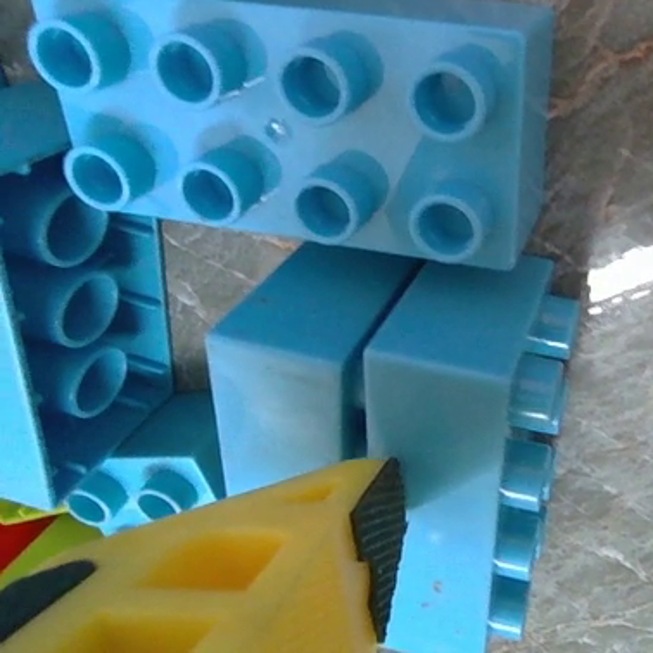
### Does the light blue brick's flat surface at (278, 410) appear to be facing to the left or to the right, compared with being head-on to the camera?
To the left

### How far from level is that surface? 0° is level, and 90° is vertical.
2 deg

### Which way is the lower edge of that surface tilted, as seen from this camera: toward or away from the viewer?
Away from the viewer

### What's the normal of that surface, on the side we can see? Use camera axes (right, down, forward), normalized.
x=-0.45, y=0.52, z=-0.73

